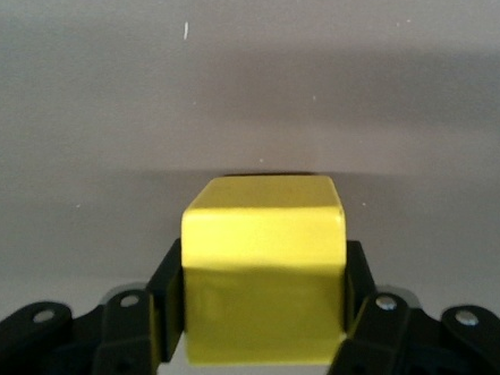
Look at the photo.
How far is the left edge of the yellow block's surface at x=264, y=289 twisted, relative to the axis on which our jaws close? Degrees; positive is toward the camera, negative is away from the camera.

3

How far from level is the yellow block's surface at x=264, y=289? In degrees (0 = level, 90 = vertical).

14 deg

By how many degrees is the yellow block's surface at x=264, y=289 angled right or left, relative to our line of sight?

1 deg left

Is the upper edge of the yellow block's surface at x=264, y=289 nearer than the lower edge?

yes

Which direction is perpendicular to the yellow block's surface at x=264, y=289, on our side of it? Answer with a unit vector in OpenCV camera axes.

[-0.06, 0.20, -0.98]

